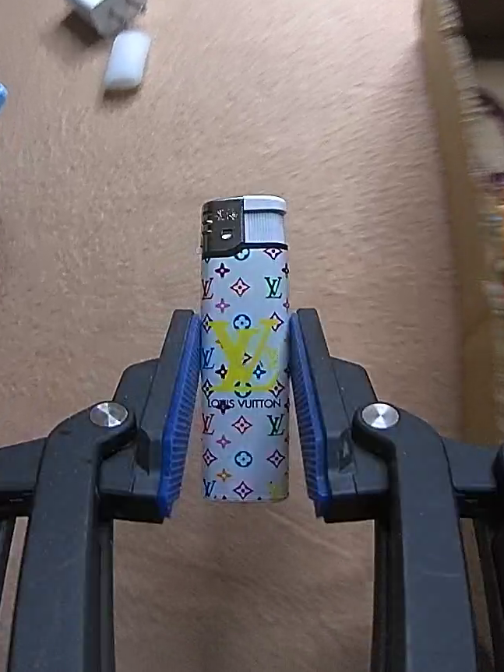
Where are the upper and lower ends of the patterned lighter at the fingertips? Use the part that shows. (244, 195) and (243, 501)
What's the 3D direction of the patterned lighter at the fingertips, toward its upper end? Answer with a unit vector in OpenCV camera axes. x=0.00, y=-1.00, z=0.07
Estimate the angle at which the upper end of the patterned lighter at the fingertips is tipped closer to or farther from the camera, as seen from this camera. farther by 3 deg
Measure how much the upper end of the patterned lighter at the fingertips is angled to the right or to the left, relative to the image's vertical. 0 deg
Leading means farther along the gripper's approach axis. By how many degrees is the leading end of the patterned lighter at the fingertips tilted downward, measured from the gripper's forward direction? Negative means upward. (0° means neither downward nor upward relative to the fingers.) -55
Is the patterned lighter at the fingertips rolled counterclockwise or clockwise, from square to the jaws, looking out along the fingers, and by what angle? 0 deg
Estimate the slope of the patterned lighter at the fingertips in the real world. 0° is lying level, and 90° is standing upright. 4 deg
